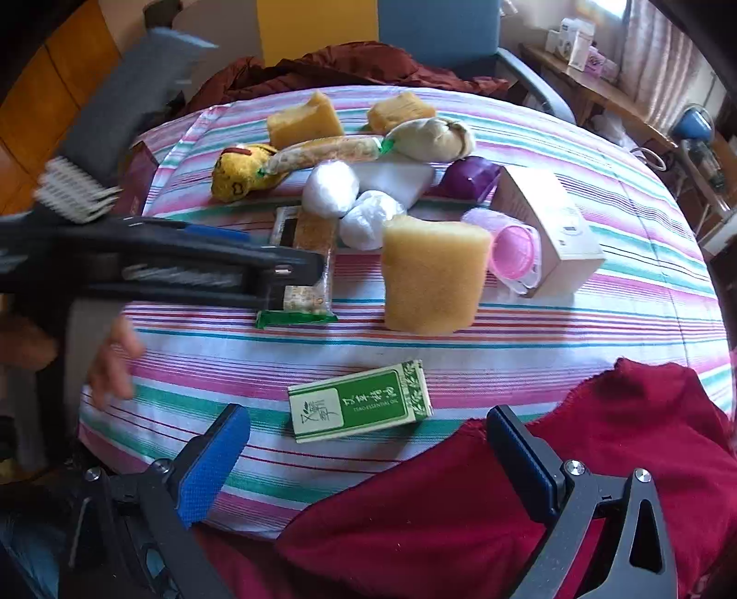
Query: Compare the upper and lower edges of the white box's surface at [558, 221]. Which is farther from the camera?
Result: the upper edge
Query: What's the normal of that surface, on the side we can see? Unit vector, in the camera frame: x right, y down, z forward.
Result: [-0.06, -0.46, -0.89]
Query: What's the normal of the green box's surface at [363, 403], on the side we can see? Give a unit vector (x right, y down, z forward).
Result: [-0.03, -0.41, -0.91]
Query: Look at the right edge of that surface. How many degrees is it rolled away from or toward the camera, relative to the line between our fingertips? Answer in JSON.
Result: {"direction": "toward", "degrees": 2}
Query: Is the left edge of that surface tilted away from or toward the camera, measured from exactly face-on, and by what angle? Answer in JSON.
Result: {"direction": "away", "degrees": 3}
